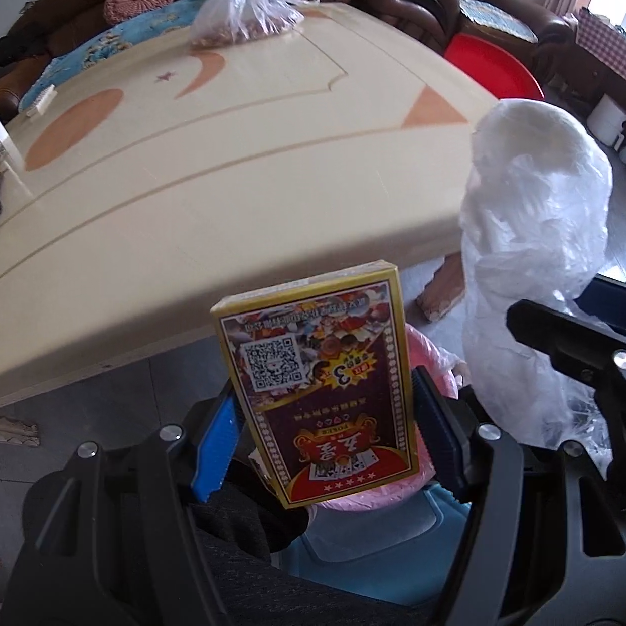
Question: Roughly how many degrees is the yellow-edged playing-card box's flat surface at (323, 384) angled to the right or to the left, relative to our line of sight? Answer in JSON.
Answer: {"direction": "right", "degrees": 8}

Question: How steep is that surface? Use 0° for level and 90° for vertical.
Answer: 35°.

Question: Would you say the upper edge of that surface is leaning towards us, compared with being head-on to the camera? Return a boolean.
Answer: True

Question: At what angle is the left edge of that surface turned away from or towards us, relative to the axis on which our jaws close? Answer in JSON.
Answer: {"direction": "towards", "degrees": 8}

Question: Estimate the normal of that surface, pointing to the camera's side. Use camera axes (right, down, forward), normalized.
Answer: (0.09, 0.24, -0.97)

